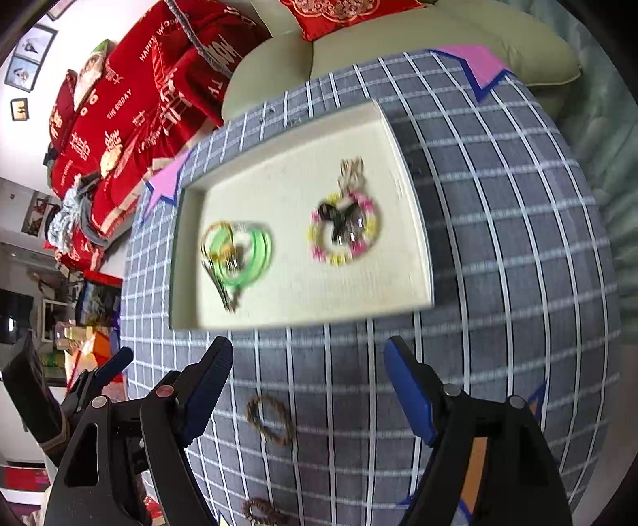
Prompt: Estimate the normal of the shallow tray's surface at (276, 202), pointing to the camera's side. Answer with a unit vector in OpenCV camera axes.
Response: (-0.41, -0.23, -0.88)

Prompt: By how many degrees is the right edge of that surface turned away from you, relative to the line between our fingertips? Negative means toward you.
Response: -27

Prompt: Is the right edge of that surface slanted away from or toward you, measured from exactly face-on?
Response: toward me

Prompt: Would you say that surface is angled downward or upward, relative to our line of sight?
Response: upward

